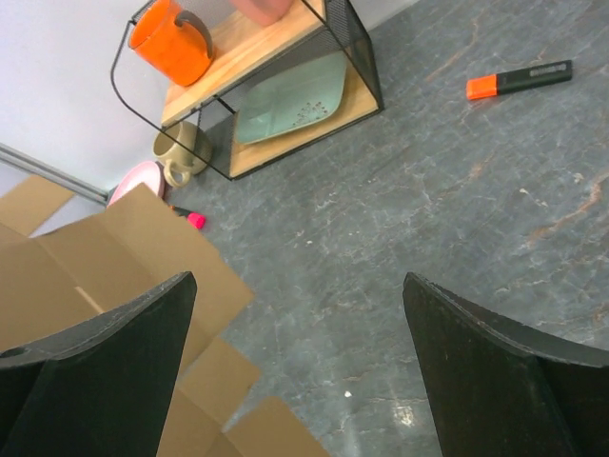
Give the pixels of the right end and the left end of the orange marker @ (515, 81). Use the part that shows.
(572, 69) and (466, 90)
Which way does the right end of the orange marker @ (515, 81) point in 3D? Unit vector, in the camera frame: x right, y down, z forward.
[0.83, -0.01, -0.56]
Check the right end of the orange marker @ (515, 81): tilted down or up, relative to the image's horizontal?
Up.
